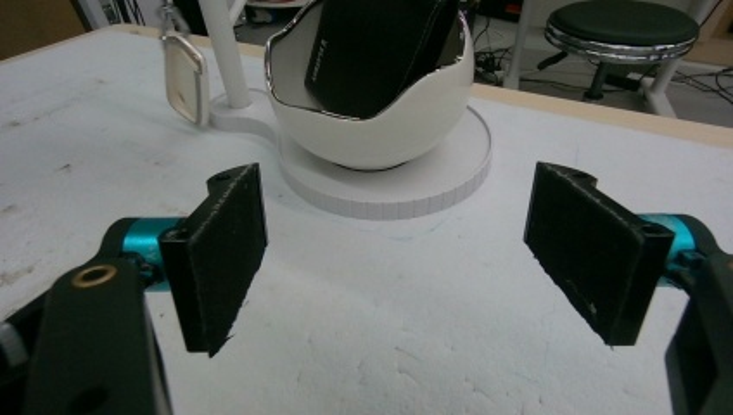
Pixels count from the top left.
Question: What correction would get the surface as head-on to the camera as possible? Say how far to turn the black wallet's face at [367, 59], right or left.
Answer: Turn it right by 50°

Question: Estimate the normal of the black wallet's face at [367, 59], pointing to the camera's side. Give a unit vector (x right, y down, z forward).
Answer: x=-0.76, y=0.14, z=-0.63

